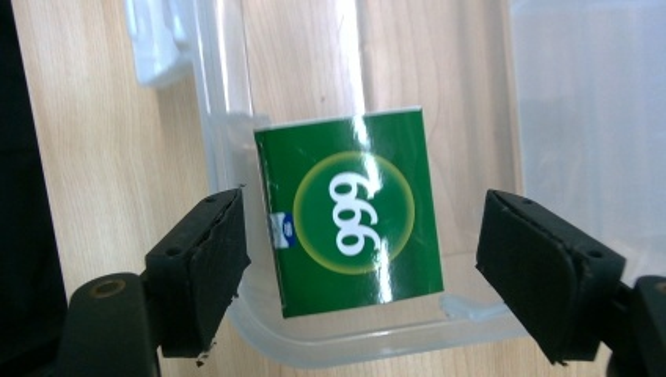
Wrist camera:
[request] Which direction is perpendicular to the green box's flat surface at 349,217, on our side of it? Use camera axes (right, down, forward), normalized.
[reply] x=0.10, y=0.03, z=-0.99
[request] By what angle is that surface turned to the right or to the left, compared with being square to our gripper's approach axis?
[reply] 6° right
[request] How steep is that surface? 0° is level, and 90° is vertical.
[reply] 1°
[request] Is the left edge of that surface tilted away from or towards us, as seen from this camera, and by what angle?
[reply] 9° towards
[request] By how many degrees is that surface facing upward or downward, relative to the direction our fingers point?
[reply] 15° up
